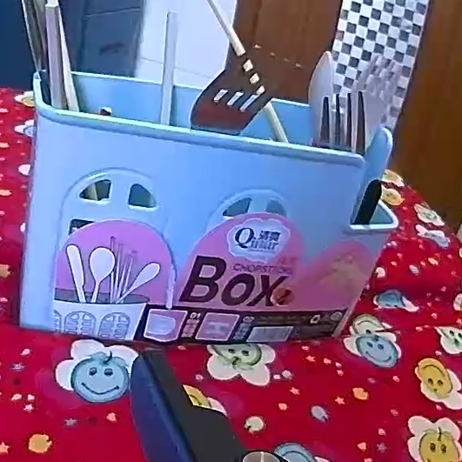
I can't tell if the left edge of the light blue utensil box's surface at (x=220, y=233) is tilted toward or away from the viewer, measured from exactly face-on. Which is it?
Toward.

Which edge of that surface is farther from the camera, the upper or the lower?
Lower.

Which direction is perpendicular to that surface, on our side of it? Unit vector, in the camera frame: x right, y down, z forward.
x=0.29, y=0.54, z=-0.79

